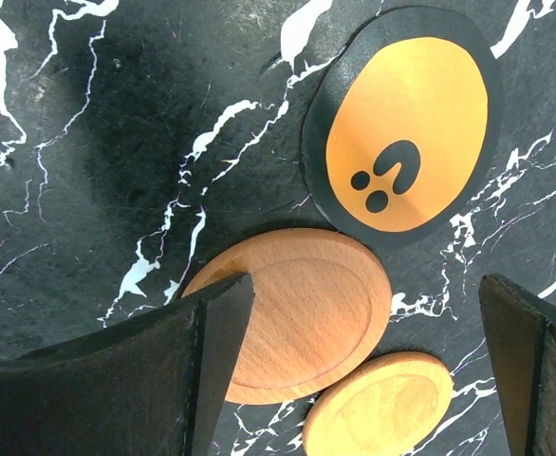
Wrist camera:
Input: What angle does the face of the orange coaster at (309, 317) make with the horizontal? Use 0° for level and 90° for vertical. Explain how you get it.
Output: Normal (right, down, forward): x=0.18, y=0.47, z=-0.87
Up: x=0.18, y=0.48, z=-0.86
Result: 1 degree
